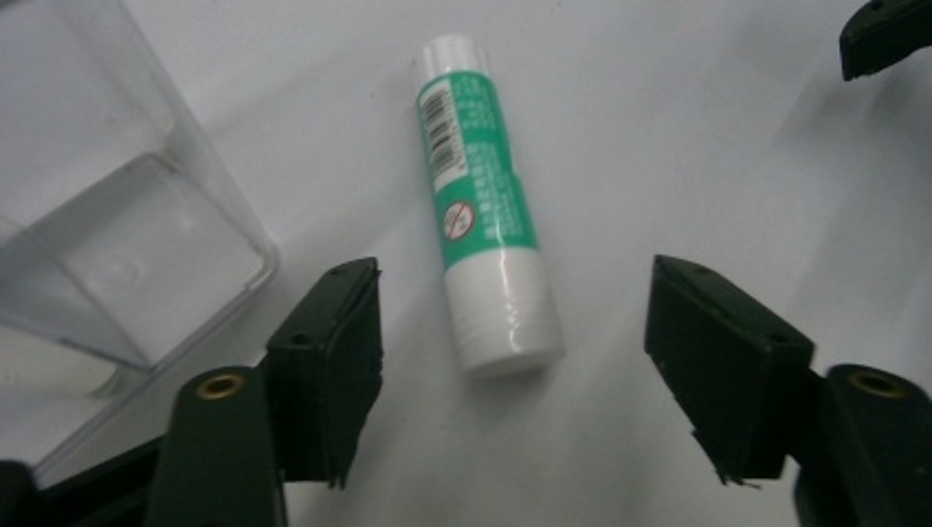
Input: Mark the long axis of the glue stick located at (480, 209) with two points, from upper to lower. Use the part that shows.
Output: (444, 36) and (514, 371)
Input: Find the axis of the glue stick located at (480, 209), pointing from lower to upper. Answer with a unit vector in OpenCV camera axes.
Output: (-0.17, -0.91, 0.38)
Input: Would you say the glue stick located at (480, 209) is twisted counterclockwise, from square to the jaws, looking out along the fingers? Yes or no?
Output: yes
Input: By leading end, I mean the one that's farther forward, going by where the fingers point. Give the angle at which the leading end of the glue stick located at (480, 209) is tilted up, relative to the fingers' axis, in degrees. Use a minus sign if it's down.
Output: 50
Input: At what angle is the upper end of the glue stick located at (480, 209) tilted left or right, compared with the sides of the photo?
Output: left by 12°
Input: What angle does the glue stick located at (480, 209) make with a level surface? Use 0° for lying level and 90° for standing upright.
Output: 1°
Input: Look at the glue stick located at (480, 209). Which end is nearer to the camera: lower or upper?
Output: lower
